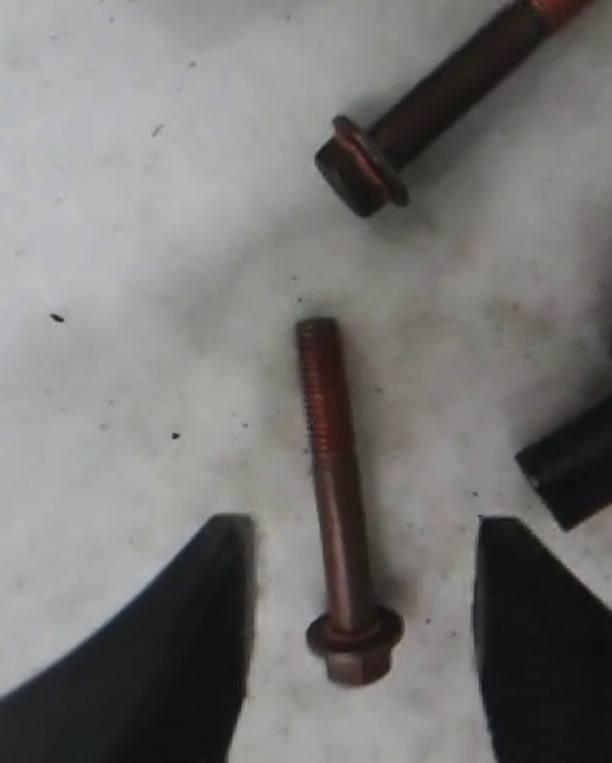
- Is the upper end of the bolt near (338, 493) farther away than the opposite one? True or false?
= false
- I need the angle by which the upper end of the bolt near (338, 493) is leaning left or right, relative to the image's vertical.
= 7° left
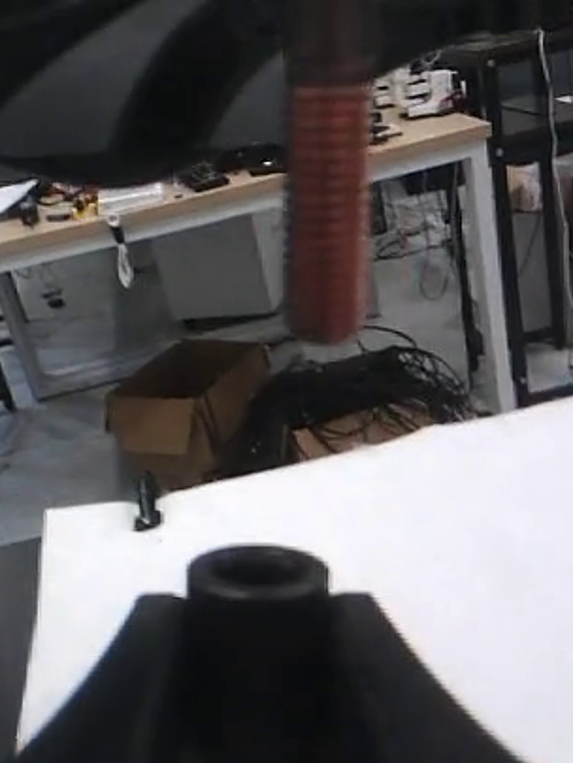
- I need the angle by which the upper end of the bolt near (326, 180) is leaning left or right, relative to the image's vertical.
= 0°
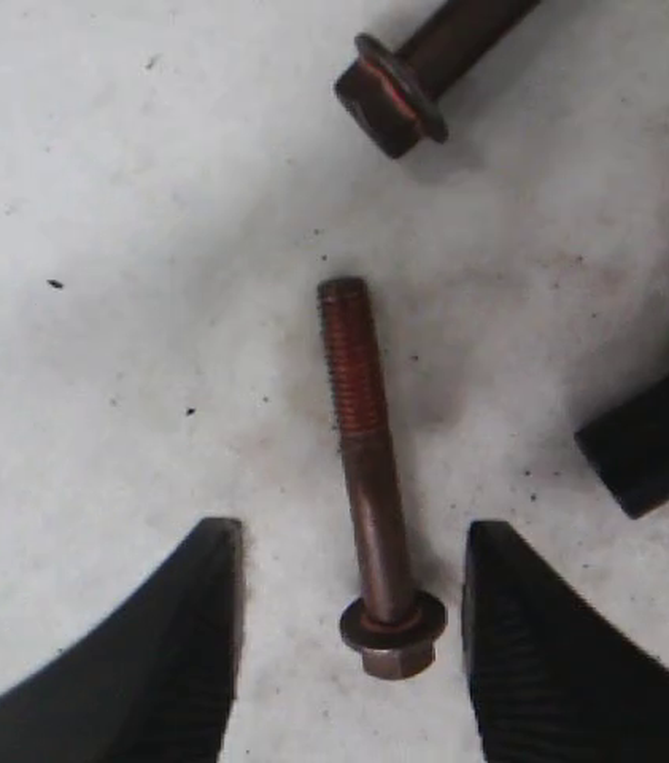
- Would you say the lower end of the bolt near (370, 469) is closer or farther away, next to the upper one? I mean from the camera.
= farther away
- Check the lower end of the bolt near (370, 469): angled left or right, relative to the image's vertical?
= right
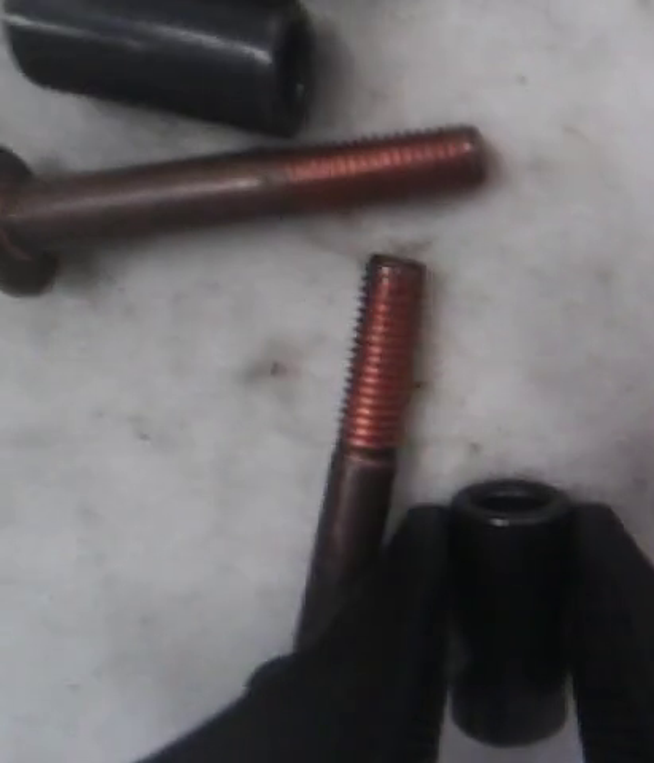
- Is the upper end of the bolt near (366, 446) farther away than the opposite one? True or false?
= false
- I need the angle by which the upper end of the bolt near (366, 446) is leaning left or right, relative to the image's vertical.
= 11° right
